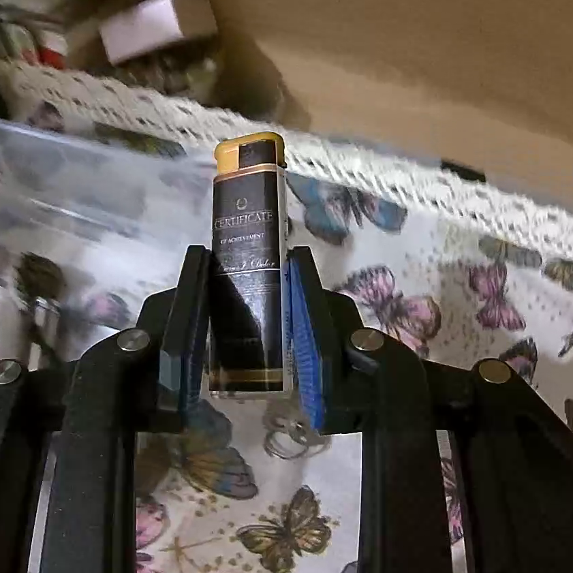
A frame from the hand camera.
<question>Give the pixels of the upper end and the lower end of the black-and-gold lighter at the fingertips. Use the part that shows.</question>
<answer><251, 132> and <244, 396></answer>
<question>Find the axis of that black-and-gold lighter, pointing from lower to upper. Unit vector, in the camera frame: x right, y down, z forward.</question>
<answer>[0.00, -0.99, 0.15]</answer>
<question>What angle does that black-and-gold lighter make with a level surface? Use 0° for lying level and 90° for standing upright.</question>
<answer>20°</answer>
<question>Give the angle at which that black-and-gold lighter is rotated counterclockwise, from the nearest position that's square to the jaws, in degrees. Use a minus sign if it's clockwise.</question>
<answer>-2</answer>
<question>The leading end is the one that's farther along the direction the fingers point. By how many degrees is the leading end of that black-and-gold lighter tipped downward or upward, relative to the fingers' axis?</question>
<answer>49° upward</answer>
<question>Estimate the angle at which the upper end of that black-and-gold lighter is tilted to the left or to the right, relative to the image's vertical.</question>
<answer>1° to the right</answer>
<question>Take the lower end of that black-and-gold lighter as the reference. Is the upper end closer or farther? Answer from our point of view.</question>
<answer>farther</answer>
